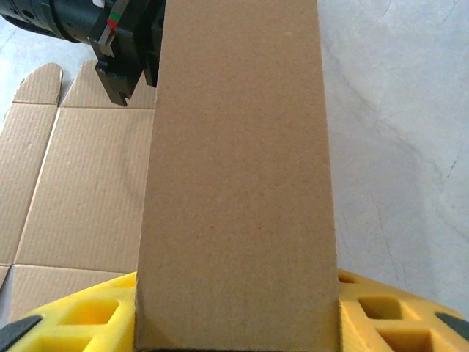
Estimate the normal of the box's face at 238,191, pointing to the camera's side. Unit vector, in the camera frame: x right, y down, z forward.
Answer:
[0.02, -0.27, -0.96]
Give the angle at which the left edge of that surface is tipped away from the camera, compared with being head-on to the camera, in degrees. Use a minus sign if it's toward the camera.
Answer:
-2
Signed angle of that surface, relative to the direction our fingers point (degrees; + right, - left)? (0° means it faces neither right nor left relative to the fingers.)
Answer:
2
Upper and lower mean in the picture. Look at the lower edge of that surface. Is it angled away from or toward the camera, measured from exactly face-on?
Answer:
Toward.
